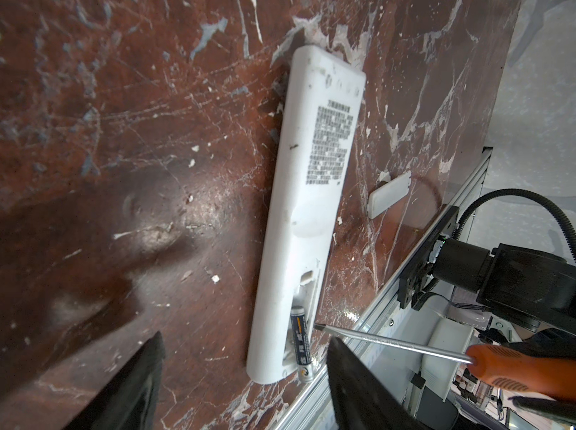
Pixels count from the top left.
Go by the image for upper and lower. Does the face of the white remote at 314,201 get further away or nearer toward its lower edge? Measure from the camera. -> Further away
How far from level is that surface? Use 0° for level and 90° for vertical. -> 1 degree
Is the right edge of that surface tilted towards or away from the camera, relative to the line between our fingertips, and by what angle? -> 36 degrees away
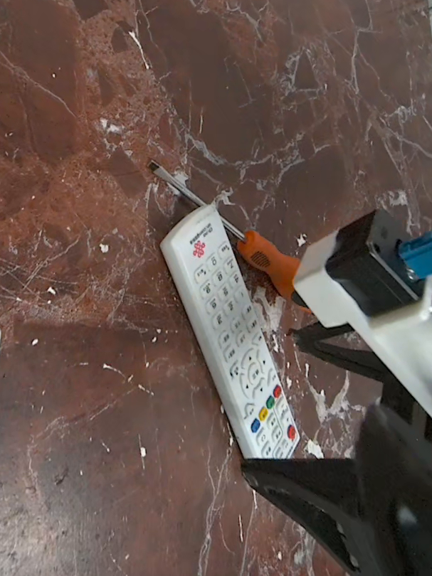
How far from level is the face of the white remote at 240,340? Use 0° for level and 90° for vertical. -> 2 degrees
